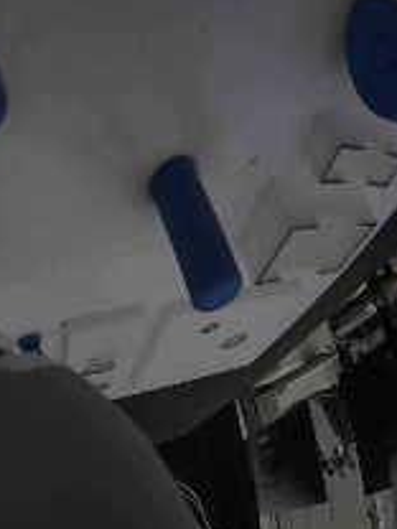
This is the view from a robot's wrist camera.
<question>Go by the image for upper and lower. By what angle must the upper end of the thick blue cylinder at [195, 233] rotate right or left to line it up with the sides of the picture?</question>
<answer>turn it right by 24°</answer>
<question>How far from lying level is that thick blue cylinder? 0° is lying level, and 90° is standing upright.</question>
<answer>85°</answer>
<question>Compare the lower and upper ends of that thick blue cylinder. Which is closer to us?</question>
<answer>lower</answer>
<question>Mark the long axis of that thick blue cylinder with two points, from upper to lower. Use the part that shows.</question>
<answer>[162, 164] and [224, 305]</answer>
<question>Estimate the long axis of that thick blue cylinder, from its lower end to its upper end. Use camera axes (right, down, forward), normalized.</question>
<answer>[-0.42, -0.83, 0.36]</answer>
